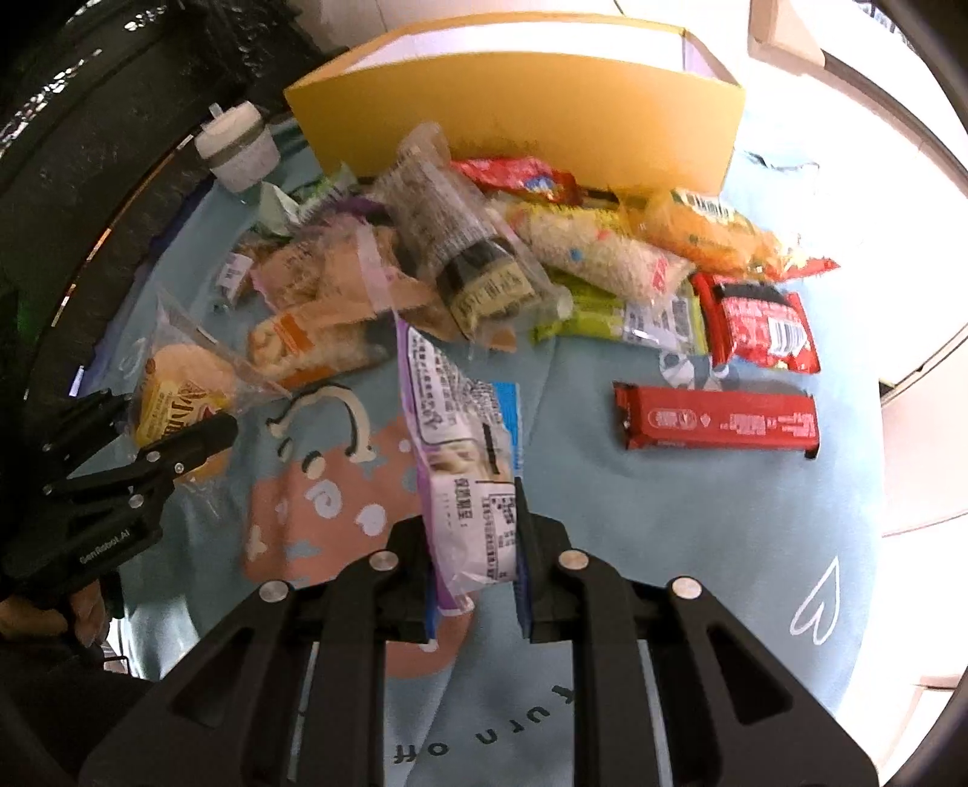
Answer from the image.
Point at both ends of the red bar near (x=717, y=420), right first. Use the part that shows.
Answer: (x=820, y=425) and (x=611, y=414)
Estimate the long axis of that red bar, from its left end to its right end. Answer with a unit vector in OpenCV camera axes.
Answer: x=0.96, y=0.05, z=-0.26
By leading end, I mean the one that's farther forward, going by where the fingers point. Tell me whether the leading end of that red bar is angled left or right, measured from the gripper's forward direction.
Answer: left
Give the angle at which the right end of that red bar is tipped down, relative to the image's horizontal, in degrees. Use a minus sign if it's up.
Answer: 3
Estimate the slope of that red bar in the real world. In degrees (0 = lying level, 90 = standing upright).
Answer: 4 degrees
